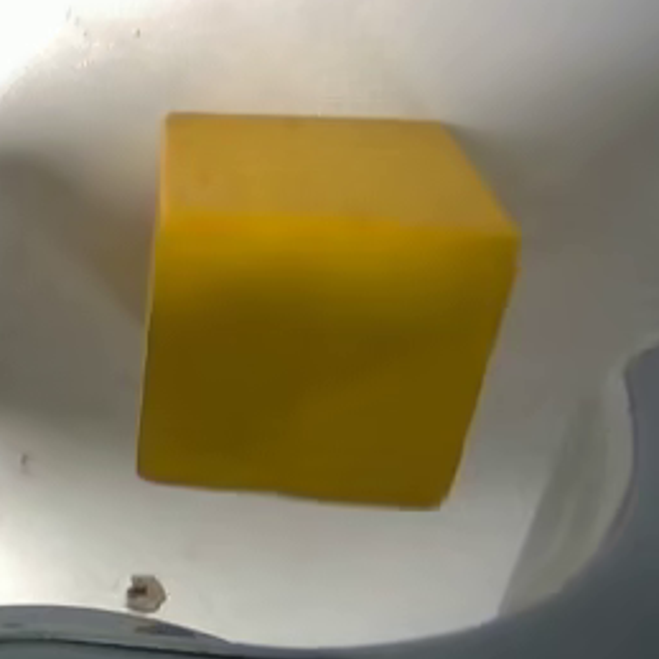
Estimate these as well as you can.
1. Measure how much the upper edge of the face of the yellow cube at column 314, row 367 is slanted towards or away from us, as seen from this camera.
Towards by 27 degrees
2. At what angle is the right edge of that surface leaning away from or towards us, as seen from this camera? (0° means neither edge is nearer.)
Away by 9 degrees
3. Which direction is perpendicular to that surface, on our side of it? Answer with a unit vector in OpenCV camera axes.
(0.15, 0.42, -0.90)
